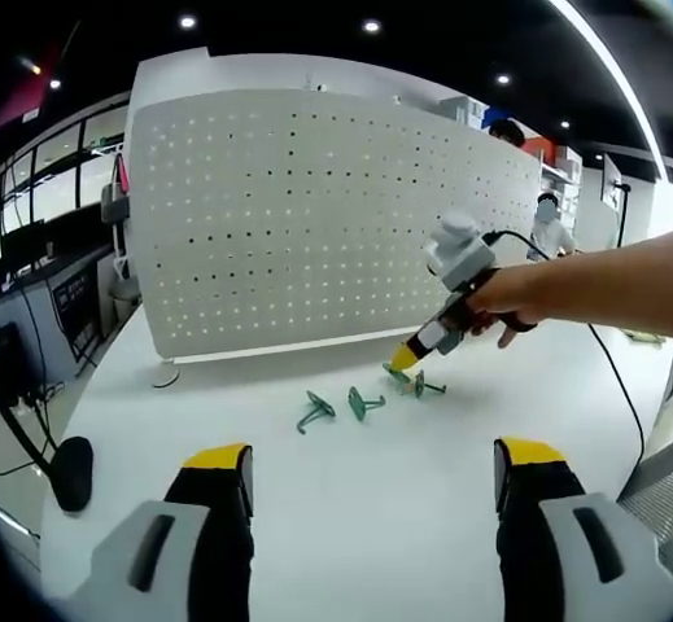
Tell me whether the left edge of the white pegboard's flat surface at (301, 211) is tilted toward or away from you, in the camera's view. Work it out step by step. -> Normal (right, down, forward): x=0.29, y=0.41, z=-0.87
Result: Toward me.
